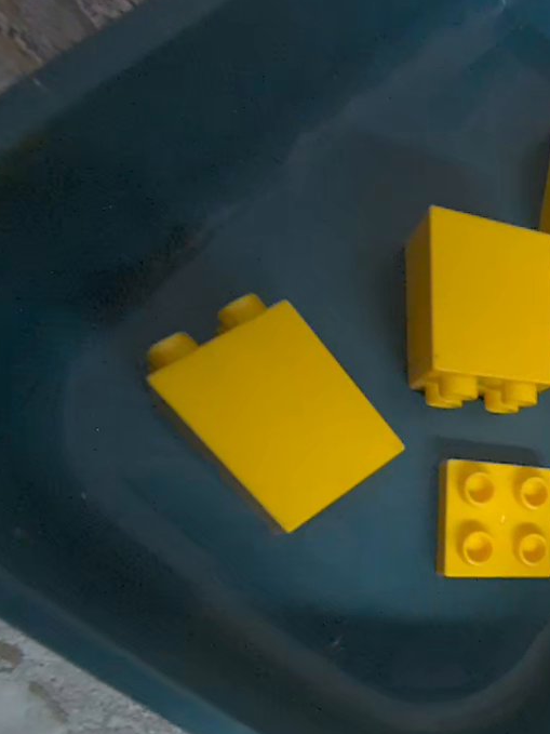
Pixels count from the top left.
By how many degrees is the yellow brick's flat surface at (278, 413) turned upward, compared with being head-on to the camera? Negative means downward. 7
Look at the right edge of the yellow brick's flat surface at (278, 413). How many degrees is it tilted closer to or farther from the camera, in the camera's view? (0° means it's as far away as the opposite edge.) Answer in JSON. {"direction": "farther", "degrees": 5}
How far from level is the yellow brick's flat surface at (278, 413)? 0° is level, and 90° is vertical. 1°
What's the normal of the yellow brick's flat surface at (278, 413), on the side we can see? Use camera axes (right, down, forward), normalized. [0.08, -0.16, -0.98]
